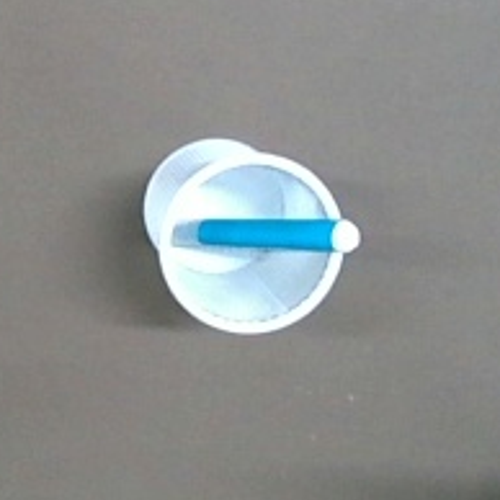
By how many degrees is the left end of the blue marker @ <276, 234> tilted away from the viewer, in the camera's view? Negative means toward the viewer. 32
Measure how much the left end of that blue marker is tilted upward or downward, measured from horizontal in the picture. 1 deg upward
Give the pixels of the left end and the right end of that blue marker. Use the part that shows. <197, 232> and <359, 236>
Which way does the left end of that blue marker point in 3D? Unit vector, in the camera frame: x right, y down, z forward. [-0.84, -0.03, 0.55]
